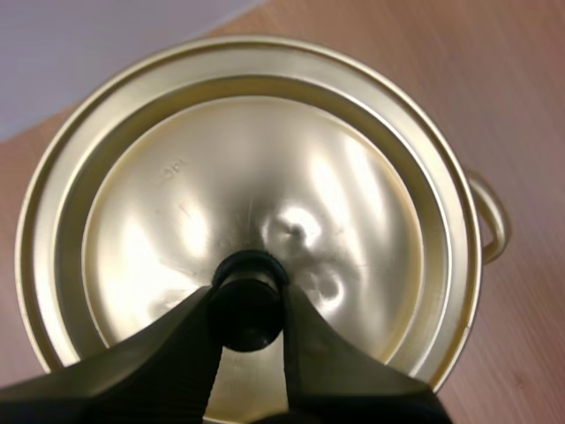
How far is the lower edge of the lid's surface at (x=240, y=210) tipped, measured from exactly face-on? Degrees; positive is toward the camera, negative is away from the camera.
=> -2
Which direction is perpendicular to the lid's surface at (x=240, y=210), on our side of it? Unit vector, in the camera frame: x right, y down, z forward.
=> x=-0.02, y=0.04, z=-1.00
